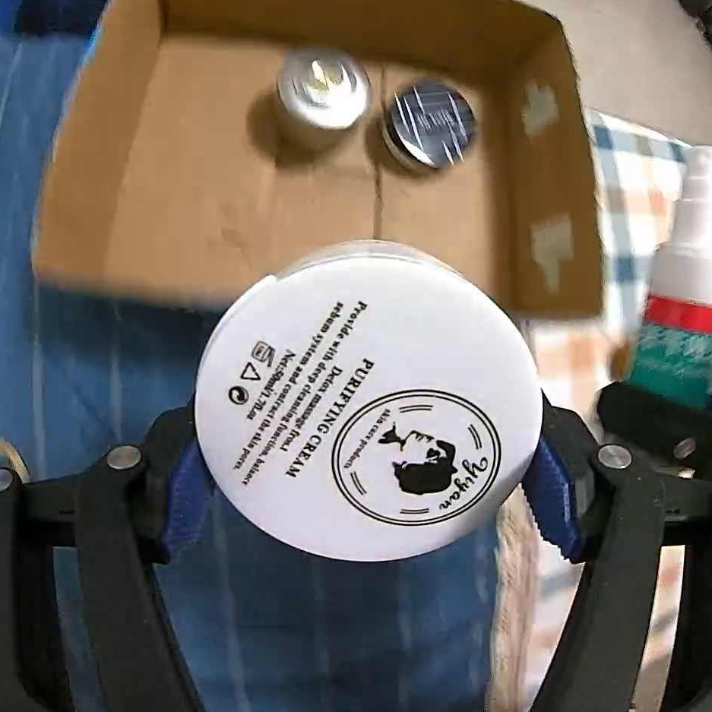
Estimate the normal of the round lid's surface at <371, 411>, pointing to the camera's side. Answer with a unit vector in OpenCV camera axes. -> [0.00, 0.23, -0.97]
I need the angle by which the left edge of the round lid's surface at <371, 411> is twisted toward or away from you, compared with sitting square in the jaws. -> 0 deg.
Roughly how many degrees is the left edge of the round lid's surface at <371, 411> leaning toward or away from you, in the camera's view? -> 2 deg toward me.
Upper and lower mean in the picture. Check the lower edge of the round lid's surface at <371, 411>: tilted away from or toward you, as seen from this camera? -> Away from me.
